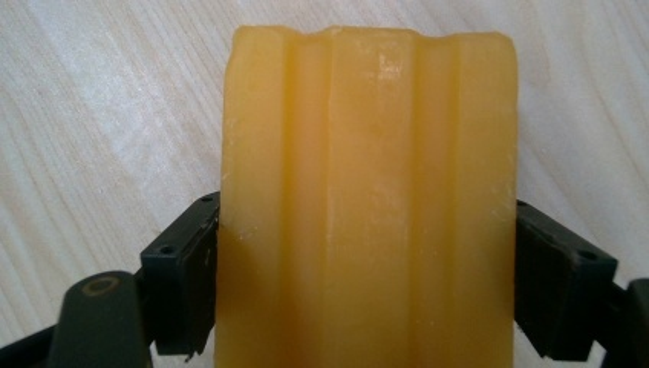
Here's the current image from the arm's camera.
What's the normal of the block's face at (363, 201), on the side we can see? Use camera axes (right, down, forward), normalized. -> (-0.01, -0.02, -1.00)
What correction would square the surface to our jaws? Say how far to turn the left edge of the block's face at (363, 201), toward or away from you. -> Turn it toward me by 1 degree.
